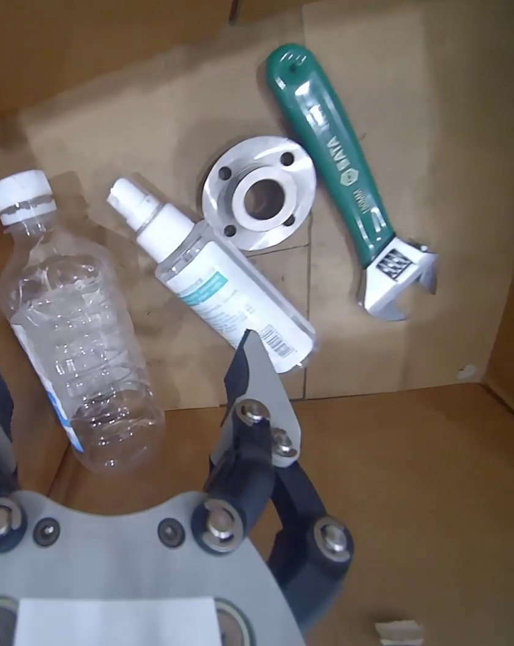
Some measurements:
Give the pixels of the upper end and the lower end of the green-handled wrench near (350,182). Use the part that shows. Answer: (277,48) and (410,317)
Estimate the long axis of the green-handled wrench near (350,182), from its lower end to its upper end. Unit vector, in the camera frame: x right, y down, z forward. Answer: [-0.45, -0.73, -0.51]
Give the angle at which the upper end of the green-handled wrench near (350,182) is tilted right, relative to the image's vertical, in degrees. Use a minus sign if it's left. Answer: -26
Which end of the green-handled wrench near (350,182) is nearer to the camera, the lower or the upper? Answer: upper
